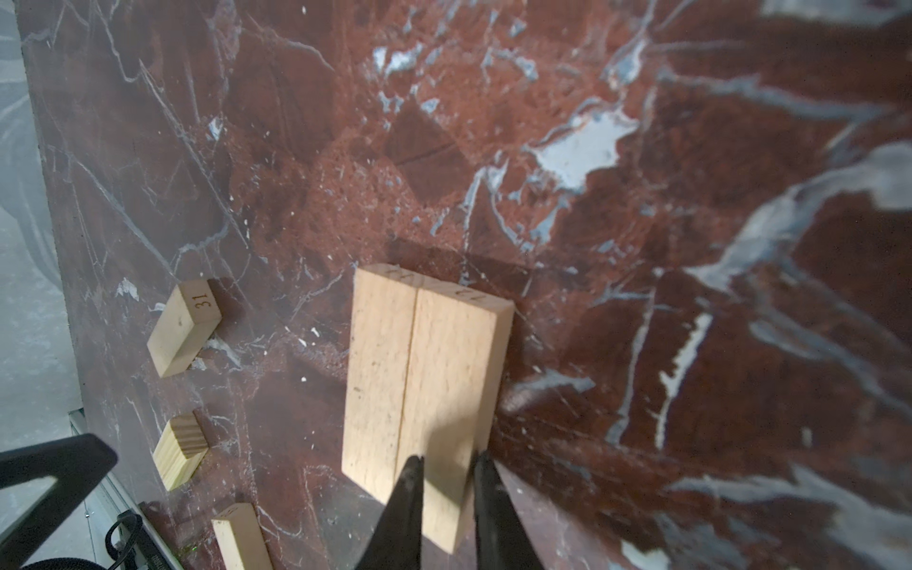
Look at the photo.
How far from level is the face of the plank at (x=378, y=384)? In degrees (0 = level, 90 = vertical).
1 degree.
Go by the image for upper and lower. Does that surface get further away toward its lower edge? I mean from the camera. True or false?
True.
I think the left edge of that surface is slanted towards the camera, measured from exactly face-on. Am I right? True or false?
False.
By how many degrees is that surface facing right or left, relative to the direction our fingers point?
Left by 33 degrees.
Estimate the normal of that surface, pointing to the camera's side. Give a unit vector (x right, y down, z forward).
x=-0.48, y=0.13, z=-0.87
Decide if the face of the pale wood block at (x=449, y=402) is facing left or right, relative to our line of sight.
Left.
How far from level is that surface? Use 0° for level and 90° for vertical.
3 degrees.
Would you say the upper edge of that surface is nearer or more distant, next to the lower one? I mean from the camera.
Nearer.
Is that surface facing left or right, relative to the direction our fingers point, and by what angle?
Left by 30 degrees.
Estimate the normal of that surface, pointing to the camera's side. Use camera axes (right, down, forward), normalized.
x=-0.44, y=0.14, z=-0.89
